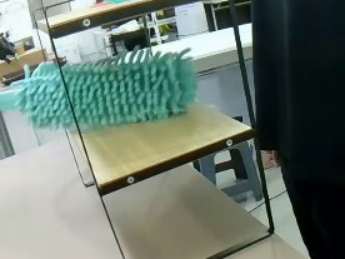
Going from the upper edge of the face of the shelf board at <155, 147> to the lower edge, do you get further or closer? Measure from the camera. Closer.
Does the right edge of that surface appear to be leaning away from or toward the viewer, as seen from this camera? Toward the viewer.
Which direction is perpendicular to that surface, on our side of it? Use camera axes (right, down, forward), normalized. (-0.23, -0.92, -0.33)
